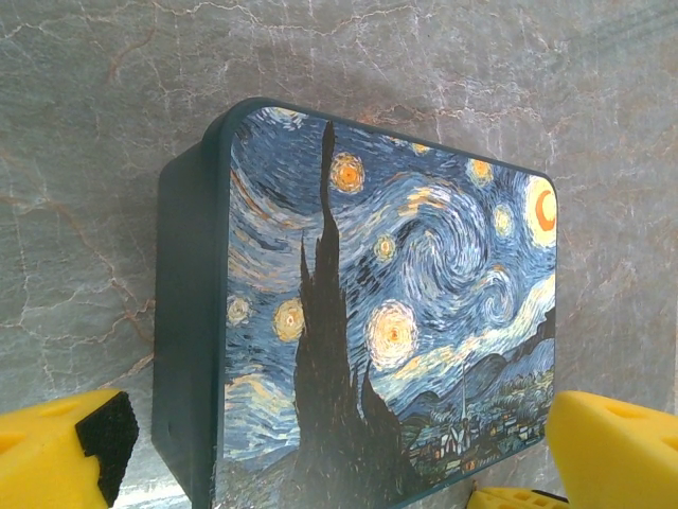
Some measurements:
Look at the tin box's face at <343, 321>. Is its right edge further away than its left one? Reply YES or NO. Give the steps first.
Normal (right, down, forward): [0.59, 0.01, -0.80]
Result: YES
